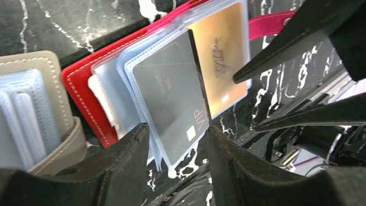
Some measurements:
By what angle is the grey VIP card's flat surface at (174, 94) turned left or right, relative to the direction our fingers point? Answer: Right by 39 degrees.
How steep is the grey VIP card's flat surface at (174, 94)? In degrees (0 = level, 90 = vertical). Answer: 2 degrees.
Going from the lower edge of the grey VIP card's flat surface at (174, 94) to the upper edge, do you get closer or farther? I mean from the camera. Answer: Closer.
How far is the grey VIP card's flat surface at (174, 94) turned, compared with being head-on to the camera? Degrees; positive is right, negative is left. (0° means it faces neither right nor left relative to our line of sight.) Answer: 39
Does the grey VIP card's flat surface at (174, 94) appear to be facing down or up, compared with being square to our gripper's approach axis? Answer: Up.
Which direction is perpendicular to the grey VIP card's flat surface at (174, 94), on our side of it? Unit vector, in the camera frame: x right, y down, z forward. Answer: [0.61, 0.40, -0.68]
